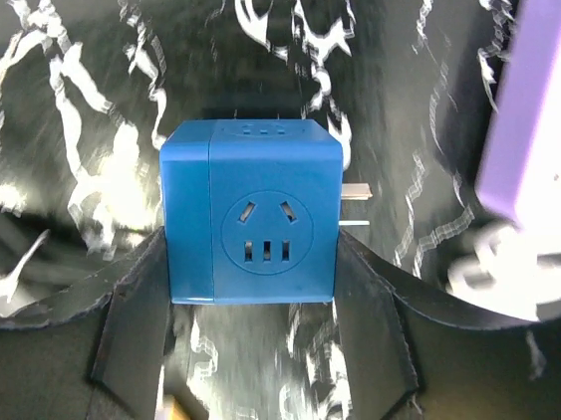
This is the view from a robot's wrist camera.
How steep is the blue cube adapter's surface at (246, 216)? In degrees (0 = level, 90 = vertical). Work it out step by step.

Normal (right, down, forward): x=0.08, y=0.33, z=-0.94
Up: x=0.05, y=0.39, z=-0.92
Result: 4°

